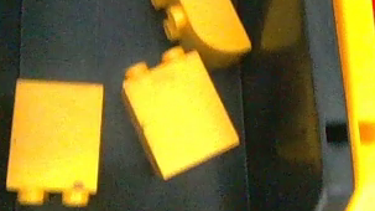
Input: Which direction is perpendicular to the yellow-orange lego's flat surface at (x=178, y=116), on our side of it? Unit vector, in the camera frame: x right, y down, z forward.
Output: (0.14, -0.15, -0.98)
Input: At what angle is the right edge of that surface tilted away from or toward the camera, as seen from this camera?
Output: 7 degrees away
